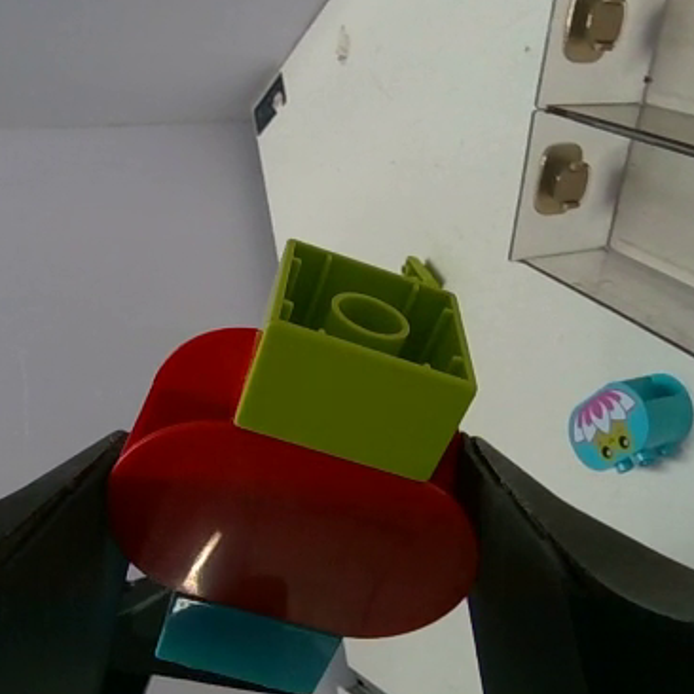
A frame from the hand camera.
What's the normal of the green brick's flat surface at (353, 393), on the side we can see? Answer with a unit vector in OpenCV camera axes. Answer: x=-0.02, y=0.48, z=-0.88
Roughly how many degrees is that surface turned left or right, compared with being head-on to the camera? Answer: 1 deg left.
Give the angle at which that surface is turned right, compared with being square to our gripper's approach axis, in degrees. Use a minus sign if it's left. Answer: -2
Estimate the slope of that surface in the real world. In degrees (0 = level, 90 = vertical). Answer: 64 deg.
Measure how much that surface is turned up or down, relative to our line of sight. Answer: 32 deg down.
